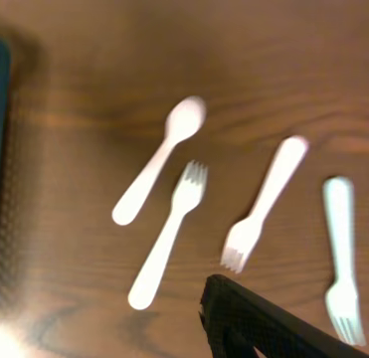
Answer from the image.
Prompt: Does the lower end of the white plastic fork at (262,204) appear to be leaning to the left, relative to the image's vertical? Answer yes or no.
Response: yes

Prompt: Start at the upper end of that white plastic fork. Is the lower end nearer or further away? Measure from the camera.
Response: nearer

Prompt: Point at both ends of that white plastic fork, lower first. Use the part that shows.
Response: (226,267) and (301,137)

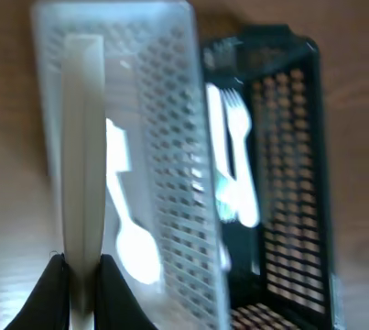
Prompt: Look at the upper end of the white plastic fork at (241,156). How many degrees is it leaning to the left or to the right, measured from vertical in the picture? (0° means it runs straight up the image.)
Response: 7 degrees to the left

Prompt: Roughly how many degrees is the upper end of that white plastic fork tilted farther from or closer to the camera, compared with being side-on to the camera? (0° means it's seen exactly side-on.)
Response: 8 degrees closer to the camera

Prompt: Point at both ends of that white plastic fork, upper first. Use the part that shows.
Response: (233,87) and (250,226)

